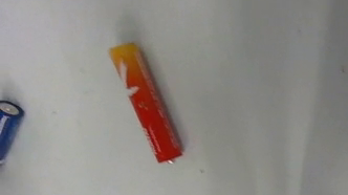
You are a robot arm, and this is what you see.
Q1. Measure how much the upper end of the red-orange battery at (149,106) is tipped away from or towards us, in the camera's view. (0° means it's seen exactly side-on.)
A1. 5 degrees away.

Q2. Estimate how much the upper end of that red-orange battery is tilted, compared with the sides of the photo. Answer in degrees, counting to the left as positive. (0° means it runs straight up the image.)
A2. 22

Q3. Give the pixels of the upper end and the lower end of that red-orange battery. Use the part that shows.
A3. (123,44) and (171,161)

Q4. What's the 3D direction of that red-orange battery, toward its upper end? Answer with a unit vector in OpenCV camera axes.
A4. x=-0.31, y=-0.95, z=0.09

